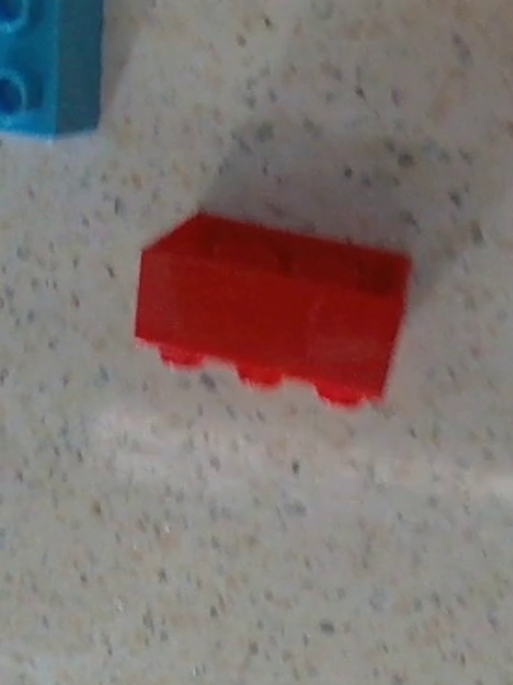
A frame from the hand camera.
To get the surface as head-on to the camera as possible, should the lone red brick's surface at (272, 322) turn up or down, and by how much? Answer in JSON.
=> {"turn": "up", "degrees": 19}
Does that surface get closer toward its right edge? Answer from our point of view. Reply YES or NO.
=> YES
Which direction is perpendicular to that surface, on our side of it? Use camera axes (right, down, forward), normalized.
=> x=-0.23, y=0.34, z=-0.91
